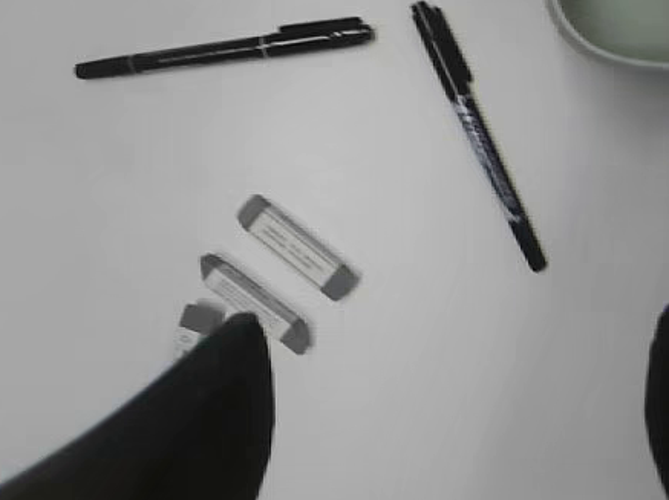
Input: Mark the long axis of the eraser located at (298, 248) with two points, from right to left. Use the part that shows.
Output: (350, 291) and (246, 204)
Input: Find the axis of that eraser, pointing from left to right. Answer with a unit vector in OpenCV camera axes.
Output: [0.76, 0.65, -0.09]
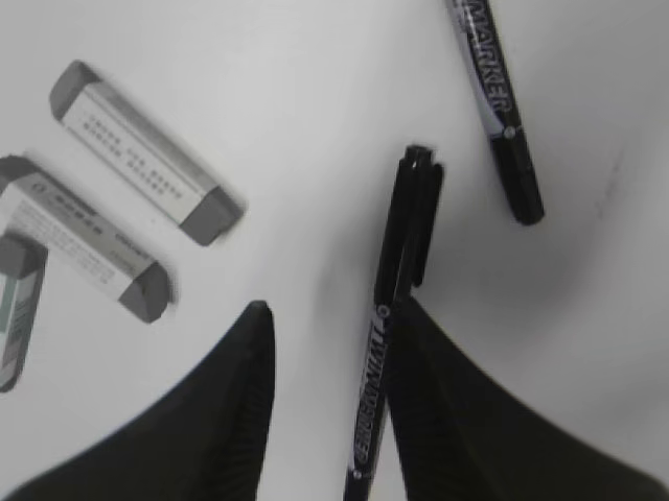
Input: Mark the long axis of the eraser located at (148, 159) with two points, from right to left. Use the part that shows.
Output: (227, 230) and (56, 77)
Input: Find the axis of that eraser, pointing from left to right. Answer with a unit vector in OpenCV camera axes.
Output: [0.72, 0.67, 0.17]
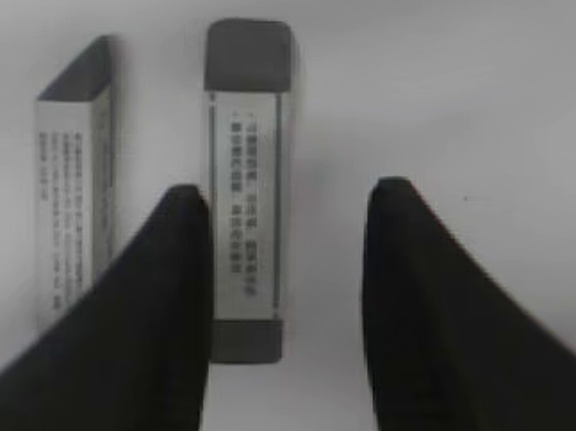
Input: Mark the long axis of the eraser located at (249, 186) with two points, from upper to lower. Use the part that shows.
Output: (246, 20) and (251, 362)
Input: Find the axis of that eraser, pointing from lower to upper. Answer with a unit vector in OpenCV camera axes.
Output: [-0.01, -0.93, -0.36]
